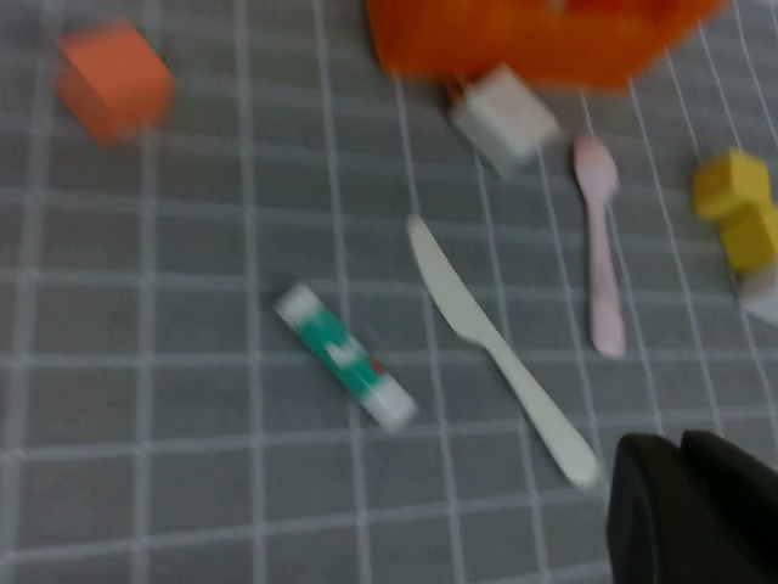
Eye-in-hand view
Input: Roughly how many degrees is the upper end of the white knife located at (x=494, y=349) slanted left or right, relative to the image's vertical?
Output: 37° left
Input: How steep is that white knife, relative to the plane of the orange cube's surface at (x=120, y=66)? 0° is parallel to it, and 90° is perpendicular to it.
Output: 2°
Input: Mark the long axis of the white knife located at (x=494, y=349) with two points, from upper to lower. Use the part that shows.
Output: (x=400, y=224) and (x=596, y=483)
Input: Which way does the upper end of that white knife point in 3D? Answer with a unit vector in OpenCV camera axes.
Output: x=-0.60, y=-0.80, z=0.09
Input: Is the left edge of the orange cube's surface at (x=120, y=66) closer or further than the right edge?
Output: closer
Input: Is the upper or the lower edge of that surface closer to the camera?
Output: lower
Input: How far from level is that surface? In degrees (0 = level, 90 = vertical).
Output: 3°
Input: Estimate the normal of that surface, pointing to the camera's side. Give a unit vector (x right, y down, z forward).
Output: x=0.40, y=-0.43, z=-0.81
